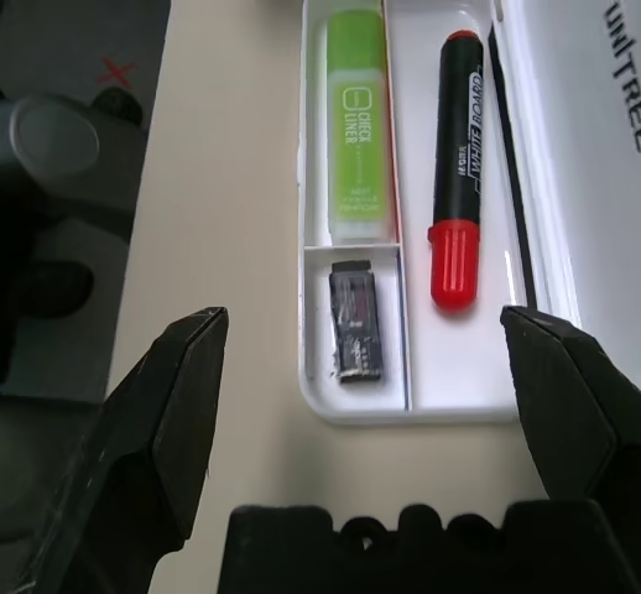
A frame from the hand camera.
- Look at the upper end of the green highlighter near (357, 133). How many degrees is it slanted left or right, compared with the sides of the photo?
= 2 degrees left
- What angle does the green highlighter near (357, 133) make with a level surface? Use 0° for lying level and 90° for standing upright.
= 0 degrees
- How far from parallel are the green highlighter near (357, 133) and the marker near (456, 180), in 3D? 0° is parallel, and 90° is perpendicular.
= 7 degrees
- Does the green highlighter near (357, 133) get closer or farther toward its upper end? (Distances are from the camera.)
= farther
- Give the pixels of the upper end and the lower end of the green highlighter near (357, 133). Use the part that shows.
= (352, 10) and (362, 242)
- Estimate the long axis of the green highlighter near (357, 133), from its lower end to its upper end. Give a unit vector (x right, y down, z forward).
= x=-0.01, y=-0.95, z=0.30
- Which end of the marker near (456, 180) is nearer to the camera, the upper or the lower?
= the lower end
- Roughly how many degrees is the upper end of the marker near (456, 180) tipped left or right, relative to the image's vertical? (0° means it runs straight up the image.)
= 2 degrees right
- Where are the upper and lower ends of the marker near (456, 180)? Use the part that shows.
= (462, 31) and (451, 312)
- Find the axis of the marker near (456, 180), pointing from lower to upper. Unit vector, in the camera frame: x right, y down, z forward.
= x=0.12, y=-0.95, z=0.28
